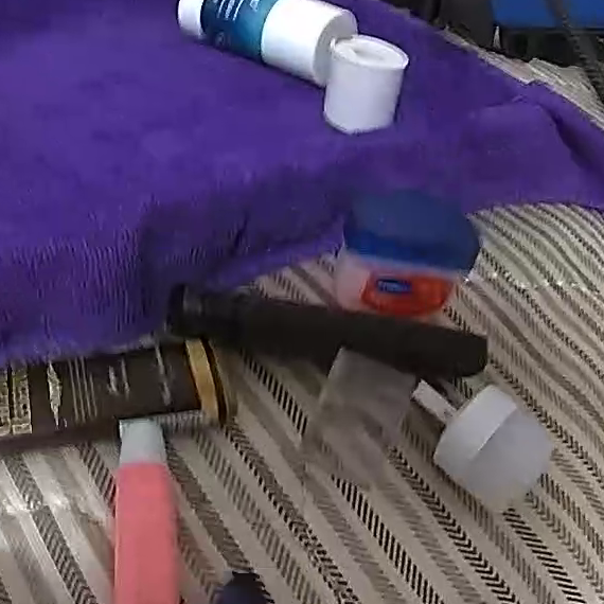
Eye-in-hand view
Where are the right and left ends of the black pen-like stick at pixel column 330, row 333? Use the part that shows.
column 487, row 362 and column 170, row 309
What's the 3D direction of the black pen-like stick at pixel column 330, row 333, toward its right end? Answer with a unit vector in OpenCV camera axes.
x=0.99, y=0.15, z=0.08
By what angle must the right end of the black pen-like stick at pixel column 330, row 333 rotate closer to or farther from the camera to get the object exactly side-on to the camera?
turn it 8° closer to the camera
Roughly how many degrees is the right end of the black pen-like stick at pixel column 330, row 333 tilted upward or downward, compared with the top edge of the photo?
10° down
